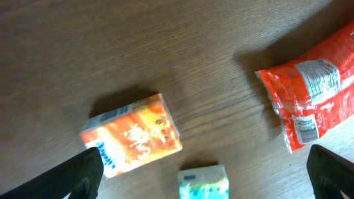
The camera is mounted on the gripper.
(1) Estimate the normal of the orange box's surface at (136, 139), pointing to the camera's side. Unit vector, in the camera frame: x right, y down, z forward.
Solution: (0.05, 0.34, -0.94)
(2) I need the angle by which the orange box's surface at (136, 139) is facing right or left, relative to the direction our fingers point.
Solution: right by 11°
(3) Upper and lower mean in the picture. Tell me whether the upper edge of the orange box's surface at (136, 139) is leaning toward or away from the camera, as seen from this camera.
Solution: toward
